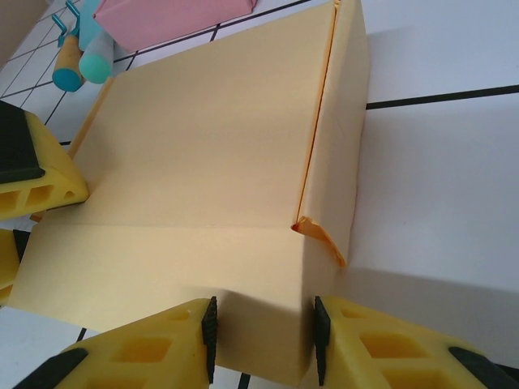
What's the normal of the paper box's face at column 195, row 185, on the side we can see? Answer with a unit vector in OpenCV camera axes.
(-0.45, -0.44, -0.78)
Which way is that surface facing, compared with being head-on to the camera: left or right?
Left.
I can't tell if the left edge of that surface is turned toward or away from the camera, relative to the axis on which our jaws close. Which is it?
Away.
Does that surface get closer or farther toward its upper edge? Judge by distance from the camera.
Farther.
